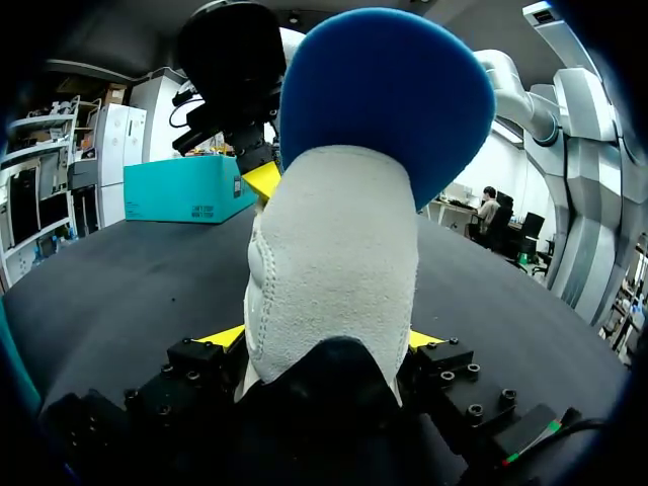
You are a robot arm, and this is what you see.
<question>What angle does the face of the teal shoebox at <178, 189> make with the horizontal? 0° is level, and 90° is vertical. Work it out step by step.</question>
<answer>Normal (right, down, forward): x=0.07, y=0.34, z=-0.94
Up: x=0.11, y=-0.94, z=-0.32
Result: 89 degrees.</answer>
